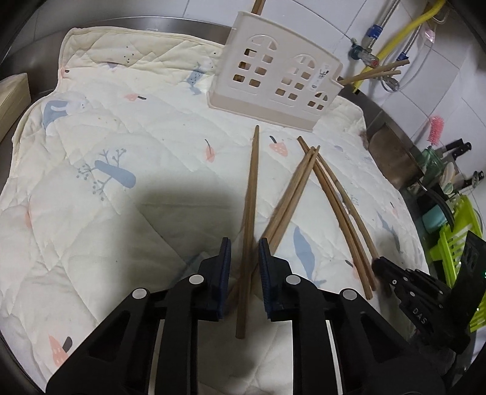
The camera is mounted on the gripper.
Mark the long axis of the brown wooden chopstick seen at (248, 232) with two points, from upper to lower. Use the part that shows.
(256, 125) and (239, 338)
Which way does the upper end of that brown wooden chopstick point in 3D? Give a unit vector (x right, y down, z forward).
x=0.09, y=-0.78, z=0.62
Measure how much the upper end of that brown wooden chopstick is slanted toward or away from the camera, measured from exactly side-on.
away from the camera by 40°
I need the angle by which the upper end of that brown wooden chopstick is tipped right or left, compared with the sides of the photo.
right by 5°
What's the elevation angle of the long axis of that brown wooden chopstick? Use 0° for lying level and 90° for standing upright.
1°
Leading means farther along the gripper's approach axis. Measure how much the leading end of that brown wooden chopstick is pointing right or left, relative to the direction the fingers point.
right by 6°
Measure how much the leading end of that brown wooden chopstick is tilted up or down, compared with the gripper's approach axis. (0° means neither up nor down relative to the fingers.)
up by 36°
